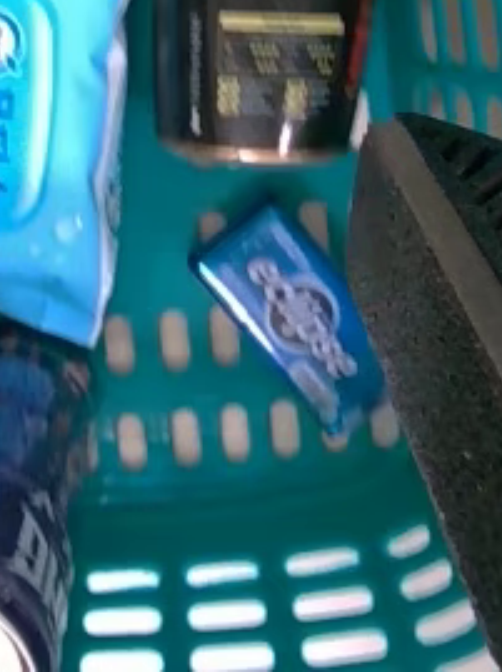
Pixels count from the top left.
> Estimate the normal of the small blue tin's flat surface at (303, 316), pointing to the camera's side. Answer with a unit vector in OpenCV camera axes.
x=0.10, y=0.32, z=-0.94
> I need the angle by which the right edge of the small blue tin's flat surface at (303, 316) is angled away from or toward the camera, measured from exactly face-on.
Away from the camera by 9 degrees.
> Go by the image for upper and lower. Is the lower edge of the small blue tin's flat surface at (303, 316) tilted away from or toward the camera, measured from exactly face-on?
Away from the camera.
